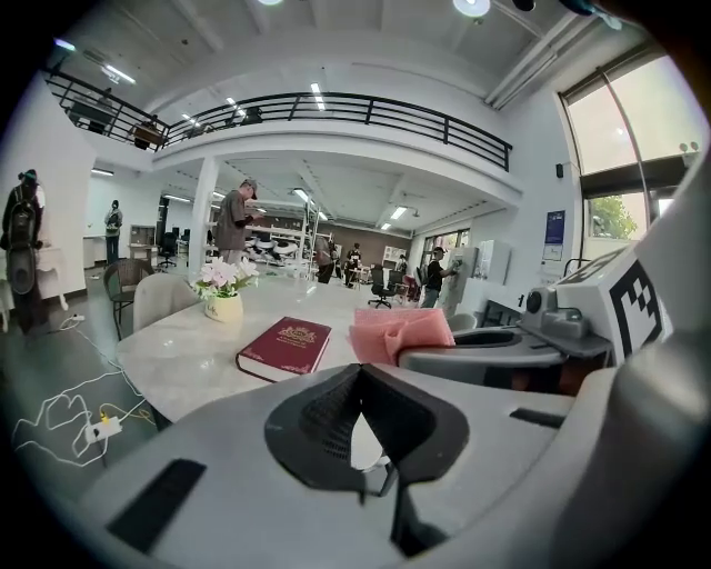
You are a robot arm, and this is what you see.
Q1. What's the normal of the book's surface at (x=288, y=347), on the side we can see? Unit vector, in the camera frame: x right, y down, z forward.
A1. x=0.19, y=-0.96, z=-0.20

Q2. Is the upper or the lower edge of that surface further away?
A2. upper

